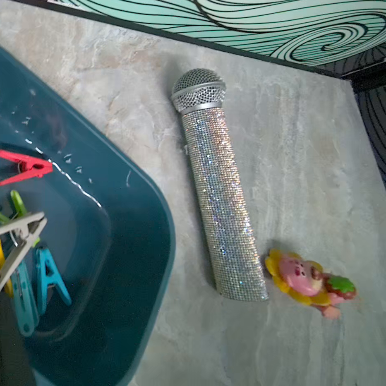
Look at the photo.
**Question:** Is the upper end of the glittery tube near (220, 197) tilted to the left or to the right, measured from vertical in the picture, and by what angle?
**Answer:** 12° to the left

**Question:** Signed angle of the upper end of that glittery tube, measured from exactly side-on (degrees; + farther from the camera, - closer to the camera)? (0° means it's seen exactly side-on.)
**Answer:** -3

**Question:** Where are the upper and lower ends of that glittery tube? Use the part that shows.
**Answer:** (202, 108) and (241, 300)

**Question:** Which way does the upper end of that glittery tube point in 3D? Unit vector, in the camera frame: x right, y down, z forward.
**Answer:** x=-0.12, y=-0.99, z=-0.04

